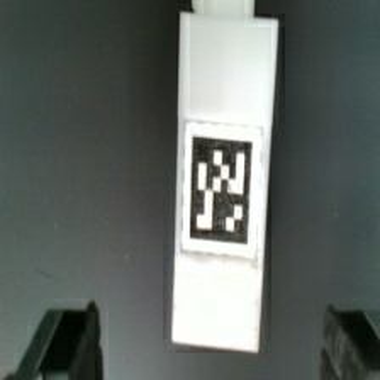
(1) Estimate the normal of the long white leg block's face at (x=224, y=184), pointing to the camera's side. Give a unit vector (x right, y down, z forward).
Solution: [-0.06, 0.17, -0.98]
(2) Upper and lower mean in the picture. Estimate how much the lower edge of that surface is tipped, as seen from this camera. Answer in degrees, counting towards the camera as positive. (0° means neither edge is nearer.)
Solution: -9
